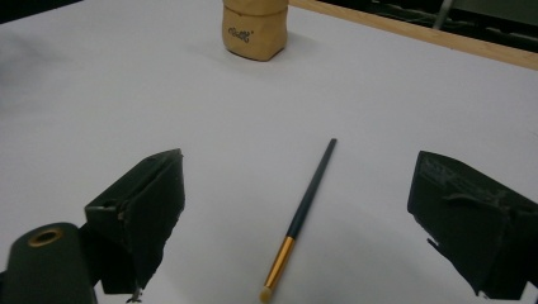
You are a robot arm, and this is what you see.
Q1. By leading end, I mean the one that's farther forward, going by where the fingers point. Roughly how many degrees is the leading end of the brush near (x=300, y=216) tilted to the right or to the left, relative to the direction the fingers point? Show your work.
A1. Ends: upper (x=334, y=138); lower (x=262, y=302)
Axis, lower to upper (right, down, forward): x=0.42, y=-0.65, z=0.63
Fingers: x=-0.01, y=-0.31, z=0.95
Result: to the right by 28 degrees

